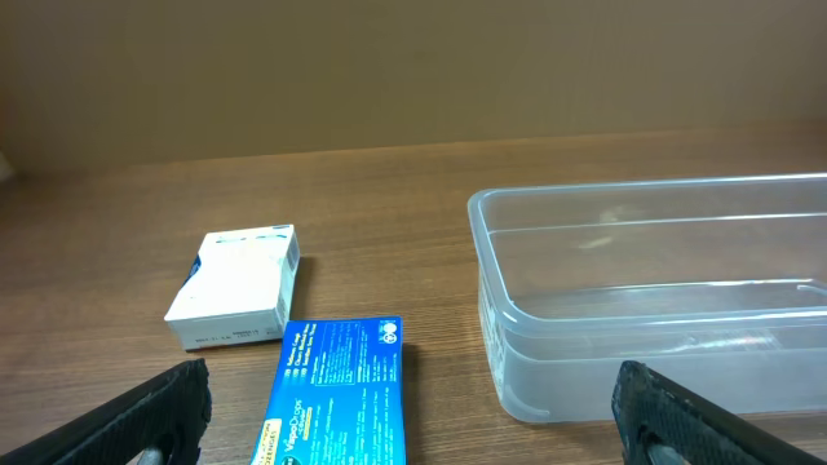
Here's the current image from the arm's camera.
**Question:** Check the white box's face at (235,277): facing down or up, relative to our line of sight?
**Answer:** up

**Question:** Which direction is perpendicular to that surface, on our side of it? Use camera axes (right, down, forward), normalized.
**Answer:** [-0.03, -0.82, -0.58]

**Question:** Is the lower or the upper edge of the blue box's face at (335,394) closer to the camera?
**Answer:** lower

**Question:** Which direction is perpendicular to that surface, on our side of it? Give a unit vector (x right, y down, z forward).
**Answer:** [-0.02, -0.83, -0.56]

